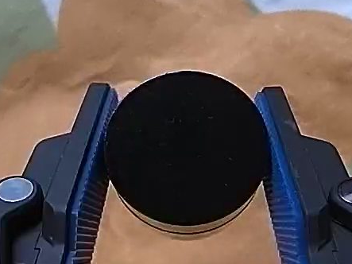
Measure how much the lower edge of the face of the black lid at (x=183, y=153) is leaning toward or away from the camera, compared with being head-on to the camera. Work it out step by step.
Normal (right, down, forward): x=-0.01, y=-0.25, z=-0.97
Result: 12° toward the camera
